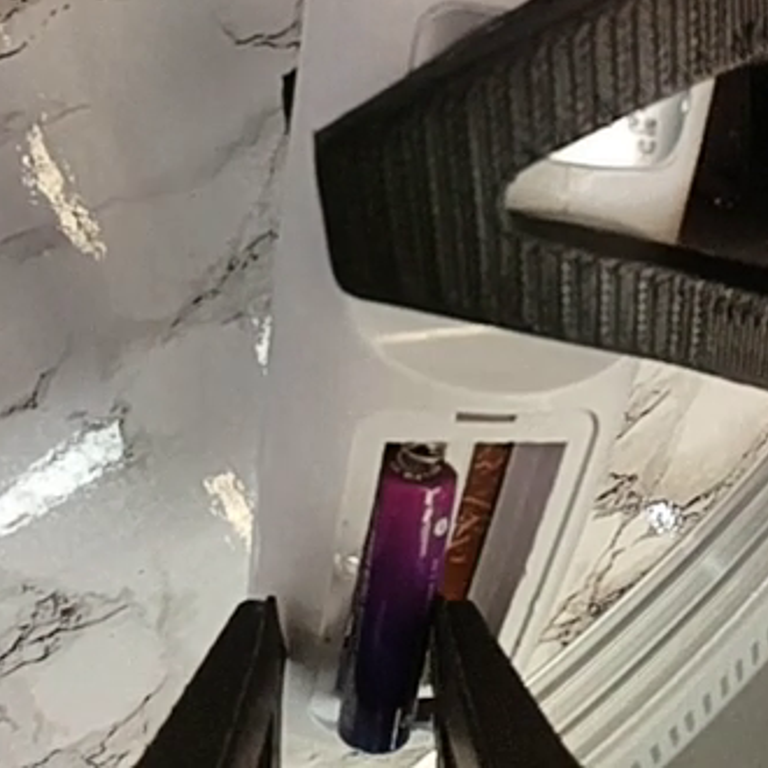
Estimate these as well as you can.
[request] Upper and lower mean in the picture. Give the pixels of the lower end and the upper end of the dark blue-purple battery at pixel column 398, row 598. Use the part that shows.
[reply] column 371, row 752 and column 422, row 443
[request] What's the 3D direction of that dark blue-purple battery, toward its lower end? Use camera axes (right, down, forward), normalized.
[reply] x=-0.11, y=0.92, z=0.37
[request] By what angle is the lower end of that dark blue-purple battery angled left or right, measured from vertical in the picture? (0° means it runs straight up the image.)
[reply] 9 degrees left
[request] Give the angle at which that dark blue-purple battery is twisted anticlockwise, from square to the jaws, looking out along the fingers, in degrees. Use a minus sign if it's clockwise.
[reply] -7
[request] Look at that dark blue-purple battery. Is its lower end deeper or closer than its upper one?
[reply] deeper
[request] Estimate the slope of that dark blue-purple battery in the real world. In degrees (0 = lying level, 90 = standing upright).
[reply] 4 degrees
